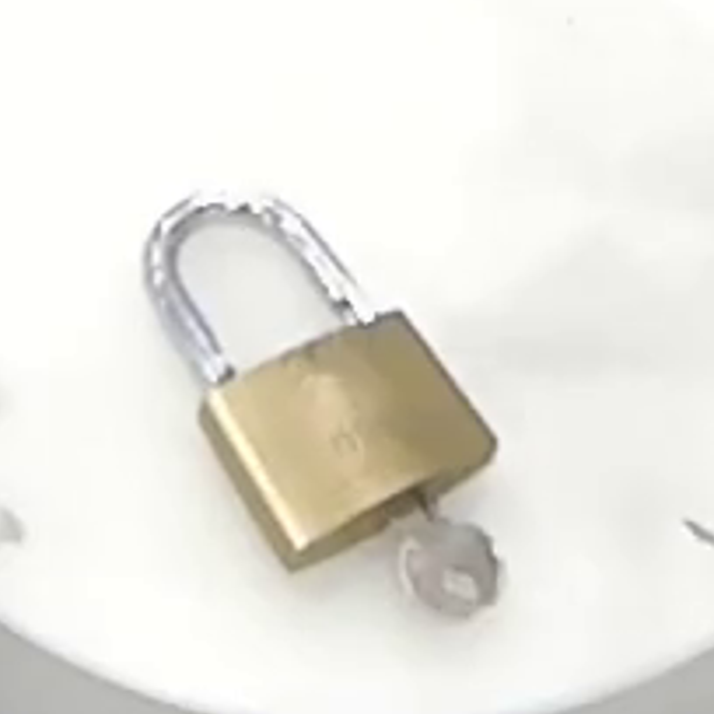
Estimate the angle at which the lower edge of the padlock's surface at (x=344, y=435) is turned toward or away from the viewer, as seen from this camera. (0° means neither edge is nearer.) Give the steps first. Normal (right, down, forward): (0.19, -0.54, -0.82)
Result: toward the viewer by 31°
